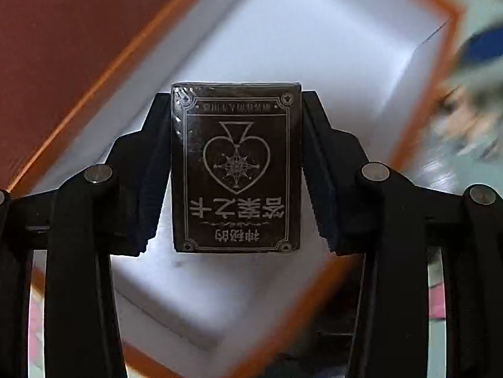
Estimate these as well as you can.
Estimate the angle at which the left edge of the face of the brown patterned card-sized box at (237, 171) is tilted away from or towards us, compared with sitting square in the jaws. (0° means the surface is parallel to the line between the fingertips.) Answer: 2 deg away
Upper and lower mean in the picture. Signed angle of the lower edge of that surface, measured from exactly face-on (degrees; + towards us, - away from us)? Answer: -4
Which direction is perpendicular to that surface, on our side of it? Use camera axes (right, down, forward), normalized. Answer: x=0.02, y=0.12, z=-0.99
